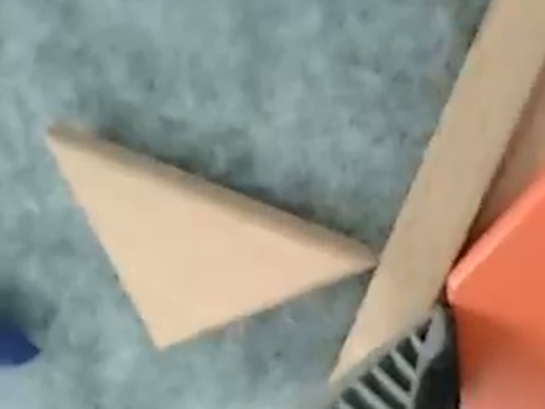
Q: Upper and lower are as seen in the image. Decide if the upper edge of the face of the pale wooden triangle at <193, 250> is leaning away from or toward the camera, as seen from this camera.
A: Toward.
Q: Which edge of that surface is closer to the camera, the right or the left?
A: Right.
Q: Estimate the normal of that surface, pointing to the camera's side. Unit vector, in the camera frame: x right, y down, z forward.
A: x=-0.28, y=0.25, z=-0.92
